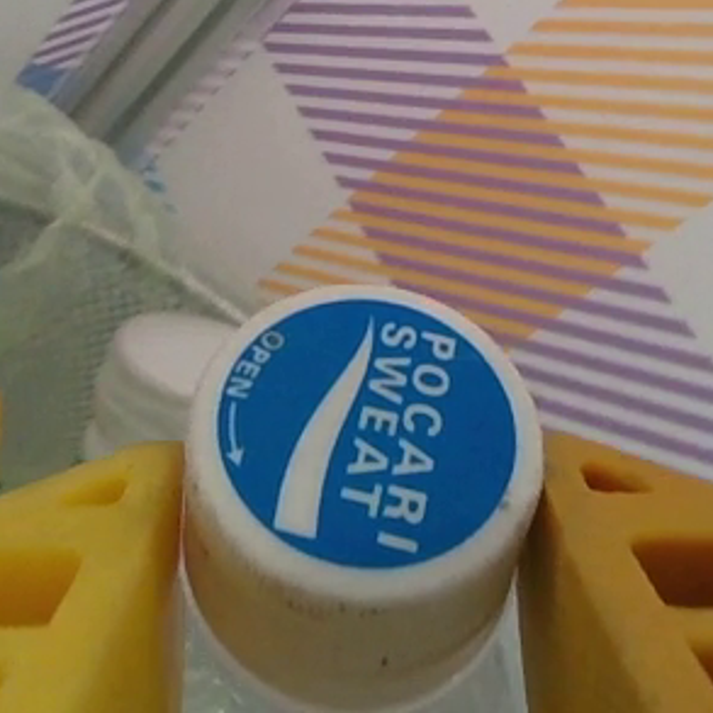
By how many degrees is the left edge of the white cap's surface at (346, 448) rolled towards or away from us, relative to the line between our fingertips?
Towards us by 6 deg
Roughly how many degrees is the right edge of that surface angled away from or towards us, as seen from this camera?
Away from us by 6 deg
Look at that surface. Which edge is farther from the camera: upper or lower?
The upper edge
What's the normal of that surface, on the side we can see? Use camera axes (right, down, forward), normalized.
[0.10, -0.63, -0.77]
